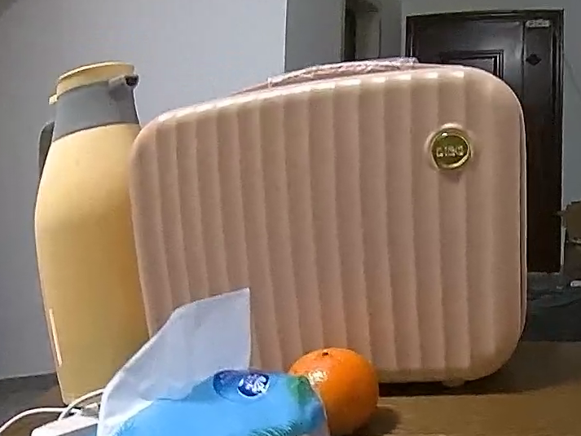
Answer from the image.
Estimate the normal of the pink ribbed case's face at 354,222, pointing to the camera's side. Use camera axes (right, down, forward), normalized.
(-0.34, 0.10, -0.93)
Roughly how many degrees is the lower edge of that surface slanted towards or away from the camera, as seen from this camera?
6° away
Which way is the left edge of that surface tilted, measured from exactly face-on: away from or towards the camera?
away
